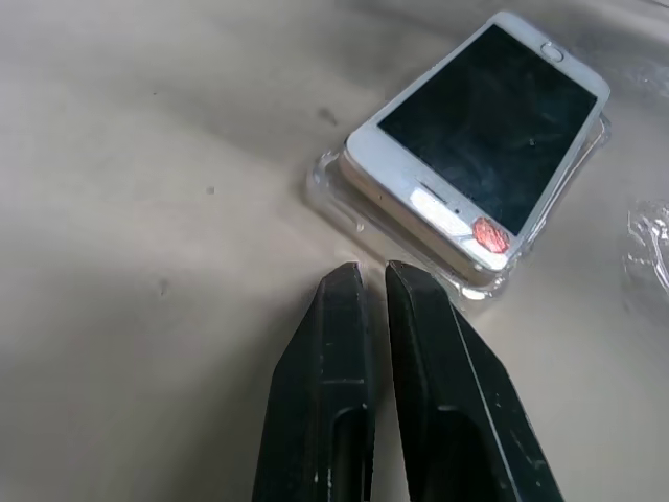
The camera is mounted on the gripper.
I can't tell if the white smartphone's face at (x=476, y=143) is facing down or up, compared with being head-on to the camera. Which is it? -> Up.
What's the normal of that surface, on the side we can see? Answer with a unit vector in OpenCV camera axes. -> x=0.23, y=-0.49, z=-0.84
